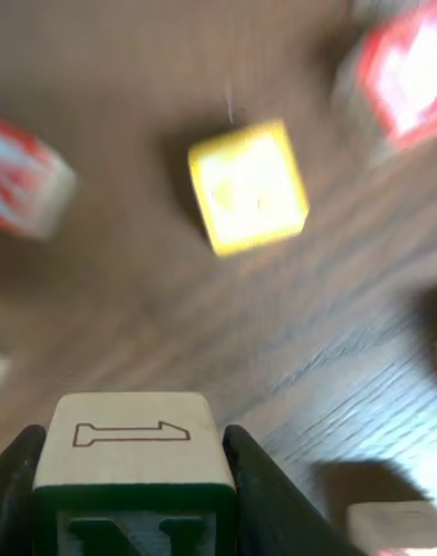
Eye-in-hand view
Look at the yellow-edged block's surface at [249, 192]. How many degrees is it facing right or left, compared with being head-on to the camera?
6 degrees right
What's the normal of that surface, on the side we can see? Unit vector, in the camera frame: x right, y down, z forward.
x=0.04, y=0.09, z=-0.99
